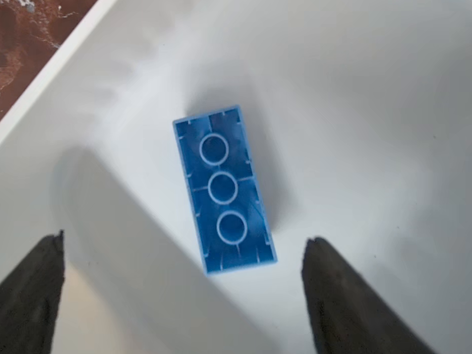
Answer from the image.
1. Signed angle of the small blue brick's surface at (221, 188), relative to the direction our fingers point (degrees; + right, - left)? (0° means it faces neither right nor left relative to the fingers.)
-10
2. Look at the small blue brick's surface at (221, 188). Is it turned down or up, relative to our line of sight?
Down.
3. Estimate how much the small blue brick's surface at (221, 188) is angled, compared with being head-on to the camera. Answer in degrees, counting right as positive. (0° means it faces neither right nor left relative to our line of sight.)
-2
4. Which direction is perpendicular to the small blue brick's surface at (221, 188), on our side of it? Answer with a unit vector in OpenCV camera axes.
(0.01, 0.22, -0.98)
